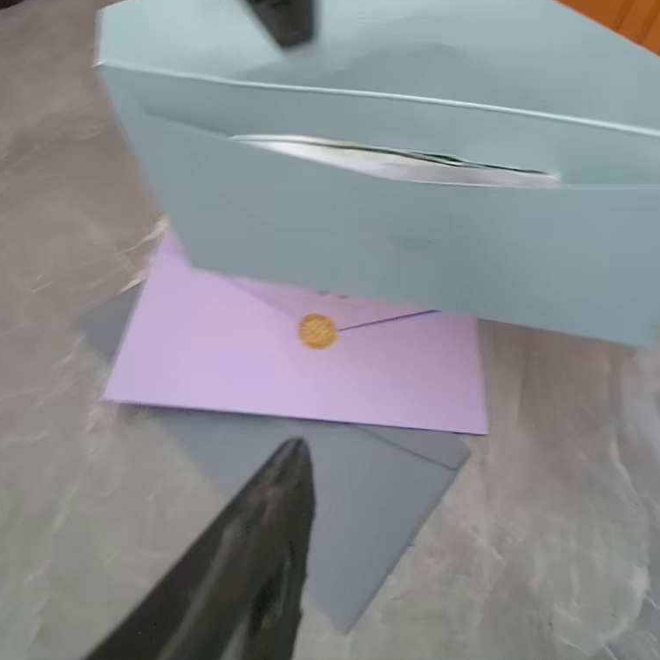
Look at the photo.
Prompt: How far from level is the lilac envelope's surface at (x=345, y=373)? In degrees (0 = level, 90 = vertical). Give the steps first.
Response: Normal (right, down, forward): [0.25, -0.50, -0.83]
Up: [0.16, -0.52, -0.84]
Result: 5°

